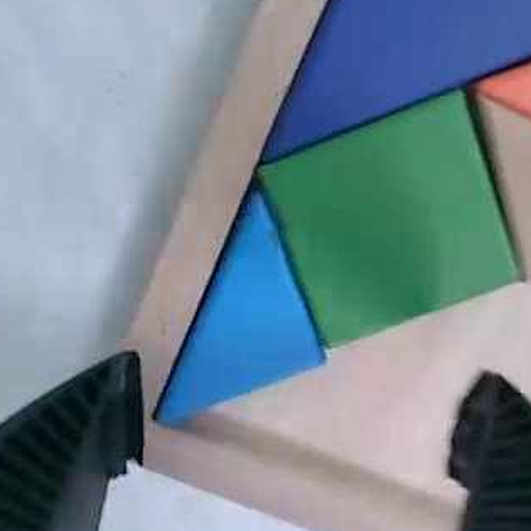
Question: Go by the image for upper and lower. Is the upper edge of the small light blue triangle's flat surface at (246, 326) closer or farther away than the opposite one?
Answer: Closer.

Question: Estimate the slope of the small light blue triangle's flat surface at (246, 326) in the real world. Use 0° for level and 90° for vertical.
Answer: 4 degrees.

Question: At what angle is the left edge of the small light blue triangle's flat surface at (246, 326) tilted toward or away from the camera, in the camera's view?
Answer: 2 degrees away.

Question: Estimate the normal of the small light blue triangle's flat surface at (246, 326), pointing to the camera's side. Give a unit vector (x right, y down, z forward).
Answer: [-0.01, 0.27, -0.96]

